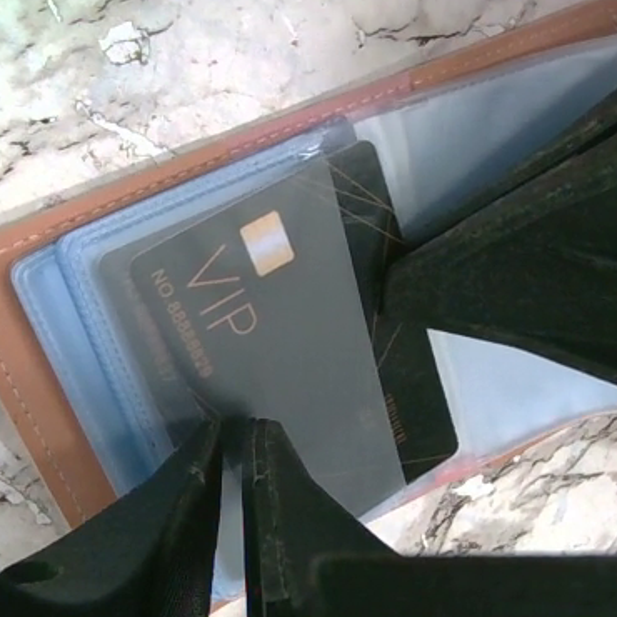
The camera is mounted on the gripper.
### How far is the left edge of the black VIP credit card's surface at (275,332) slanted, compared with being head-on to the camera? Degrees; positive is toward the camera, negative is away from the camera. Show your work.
Normal (right, down, forward): x=0.43, y=0.25, z=-0.87
Result: 24

